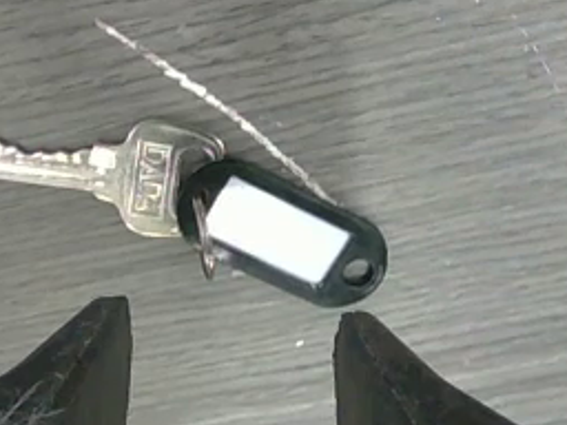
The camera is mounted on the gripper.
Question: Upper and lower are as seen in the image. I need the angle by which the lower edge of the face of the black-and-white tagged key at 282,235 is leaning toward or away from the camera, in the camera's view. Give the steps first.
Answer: Normal (right, down, forward): (0.13, 0.40, -0.91)
Result: 25° away

